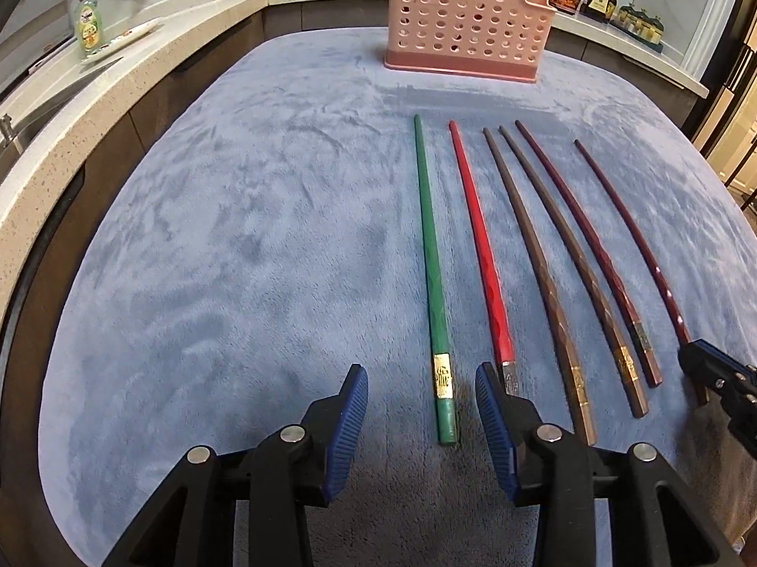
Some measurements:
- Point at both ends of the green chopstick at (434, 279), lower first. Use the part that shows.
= (448, 445) and (416, 114)
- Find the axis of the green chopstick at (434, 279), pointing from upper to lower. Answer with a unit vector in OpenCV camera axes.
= [-0.01, 0.84, -0.54]
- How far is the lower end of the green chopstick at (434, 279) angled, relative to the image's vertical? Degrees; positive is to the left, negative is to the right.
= -6
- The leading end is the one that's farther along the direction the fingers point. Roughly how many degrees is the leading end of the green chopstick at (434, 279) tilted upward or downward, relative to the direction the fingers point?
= 42 degrees upward
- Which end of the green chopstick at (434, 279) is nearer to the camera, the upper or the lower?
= the lower end
